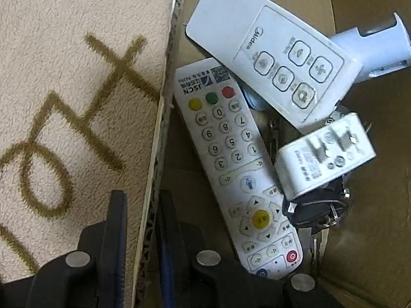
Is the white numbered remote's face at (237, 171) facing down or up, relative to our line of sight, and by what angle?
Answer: 1 degree up
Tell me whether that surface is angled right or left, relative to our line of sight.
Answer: right
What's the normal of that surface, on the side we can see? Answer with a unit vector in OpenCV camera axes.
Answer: (0.20, -0.07, -0.98)
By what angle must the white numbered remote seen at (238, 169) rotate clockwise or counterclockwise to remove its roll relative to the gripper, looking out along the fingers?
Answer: turn it 23 degrees clockwise
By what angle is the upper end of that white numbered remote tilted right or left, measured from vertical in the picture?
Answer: 20 degrees left
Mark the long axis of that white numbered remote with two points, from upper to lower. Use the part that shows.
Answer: (194, 61) and (275, 278)
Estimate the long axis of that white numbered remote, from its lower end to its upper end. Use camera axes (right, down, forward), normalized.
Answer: (-0.37, -0.93, 0.00)
